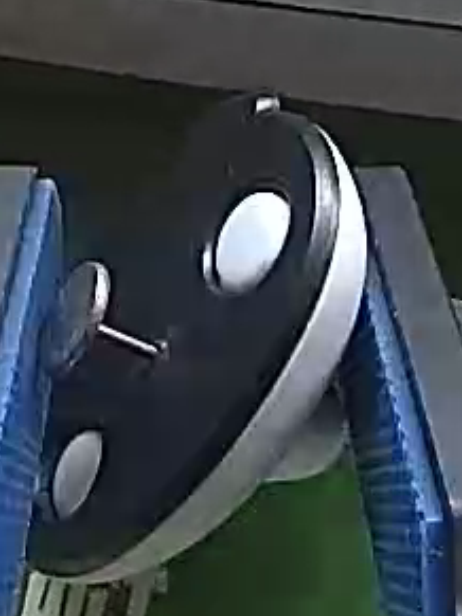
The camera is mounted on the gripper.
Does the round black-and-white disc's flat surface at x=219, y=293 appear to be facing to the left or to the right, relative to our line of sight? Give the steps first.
Normal (right, down, forward): [-0.66, -0.45, -0.61]
Result: to the left
